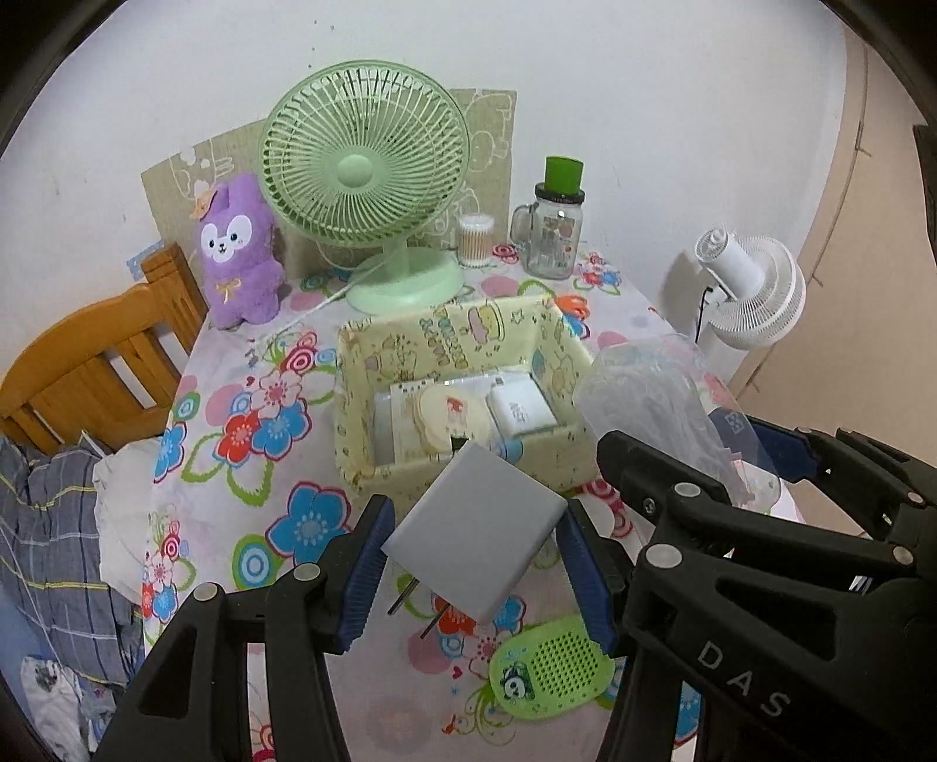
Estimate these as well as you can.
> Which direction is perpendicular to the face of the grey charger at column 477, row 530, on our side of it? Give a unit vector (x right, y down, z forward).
(-0.02, -0.58, -0.81)
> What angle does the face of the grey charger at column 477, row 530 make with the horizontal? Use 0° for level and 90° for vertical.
7 deg.
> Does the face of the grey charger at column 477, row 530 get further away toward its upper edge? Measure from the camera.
Yes.
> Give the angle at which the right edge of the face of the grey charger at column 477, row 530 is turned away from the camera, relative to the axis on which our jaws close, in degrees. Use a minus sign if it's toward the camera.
-1
